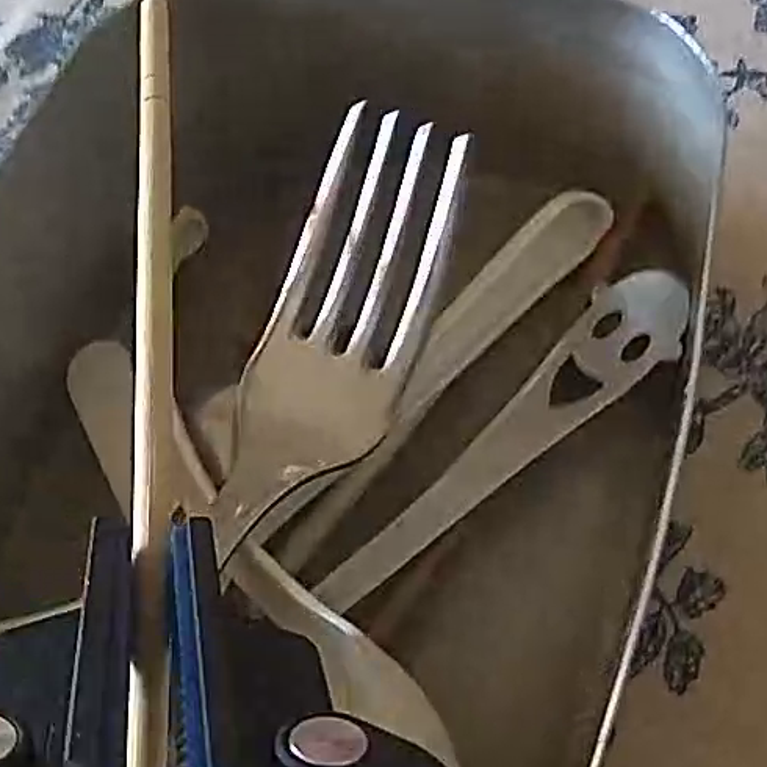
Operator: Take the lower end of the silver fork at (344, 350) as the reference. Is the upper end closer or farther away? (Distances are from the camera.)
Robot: Farther away
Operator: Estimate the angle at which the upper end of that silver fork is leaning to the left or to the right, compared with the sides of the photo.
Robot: To the right by 29°
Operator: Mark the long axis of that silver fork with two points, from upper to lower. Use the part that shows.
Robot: (462, 132) and (218, 565)
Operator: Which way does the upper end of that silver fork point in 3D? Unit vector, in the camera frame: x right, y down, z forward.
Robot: (0.48, -0.86, 0.21)
